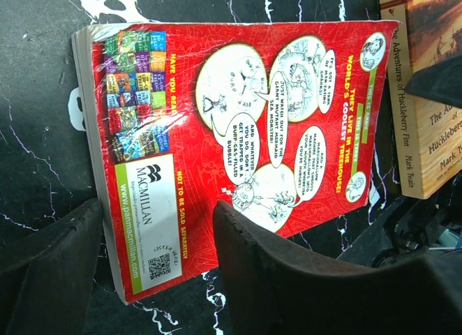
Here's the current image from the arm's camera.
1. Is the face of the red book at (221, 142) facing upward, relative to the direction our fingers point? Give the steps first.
Normal (right, down, forward): [0.63, 0.23, -0.75]
Fingers: [-0.15, -0.76, 0.63]
Result: yes
